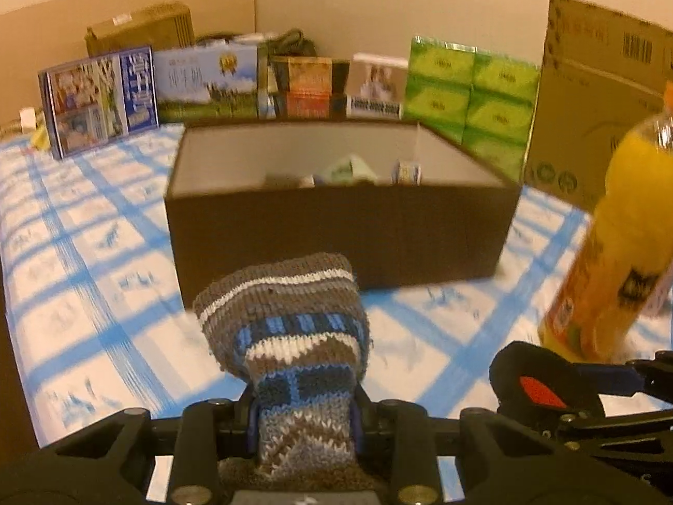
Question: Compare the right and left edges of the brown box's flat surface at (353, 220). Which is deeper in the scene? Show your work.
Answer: Normal (right, down, forward): (0.26, 0.54, -0.80)
Result: Right

